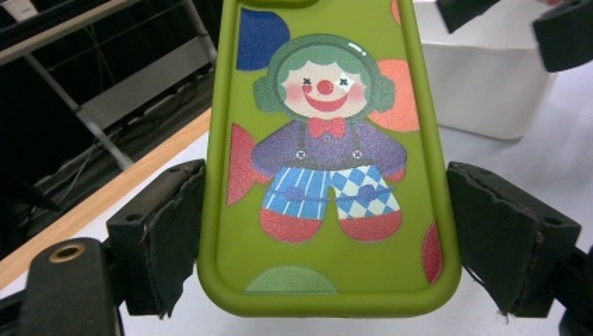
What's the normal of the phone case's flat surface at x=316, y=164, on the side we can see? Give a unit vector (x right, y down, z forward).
x=0.02, y=-0.34, z=-0.94

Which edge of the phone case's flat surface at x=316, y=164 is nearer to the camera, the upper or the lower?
Lower.

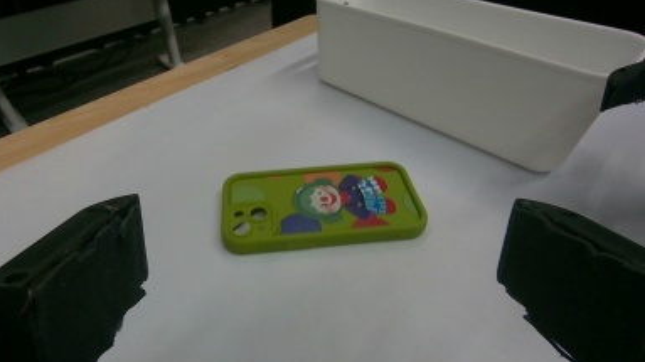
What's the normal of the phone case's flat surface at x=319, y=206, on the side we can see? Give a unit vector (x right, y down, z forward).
x=0.05, y=-0.74, z=-0.67

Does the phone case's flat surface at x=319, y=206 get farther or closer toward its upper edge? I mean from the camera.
Farther.

